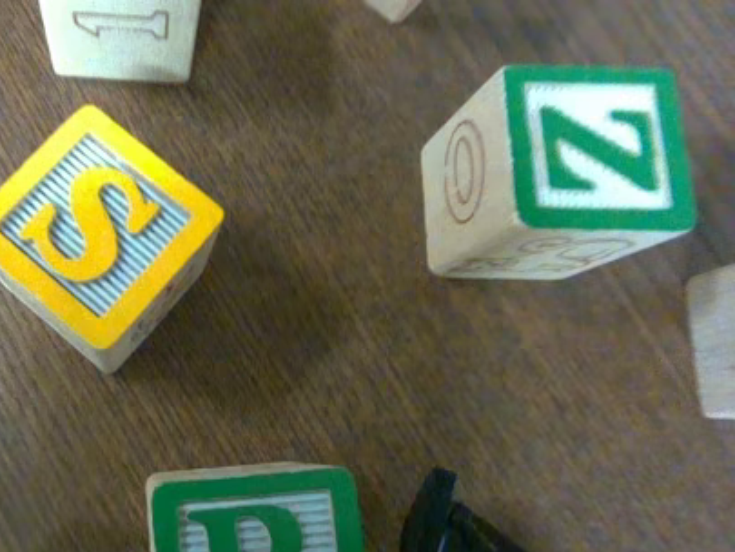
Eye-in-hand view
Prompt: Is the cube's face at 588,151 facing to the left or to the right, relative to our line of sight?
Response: To the right

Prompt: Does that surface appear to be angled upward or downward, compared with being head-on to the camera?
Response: Upward

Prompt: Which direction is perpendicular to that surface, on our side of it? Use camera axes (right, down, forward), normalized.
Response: x=0.33, y=-0.26, z=-0.91

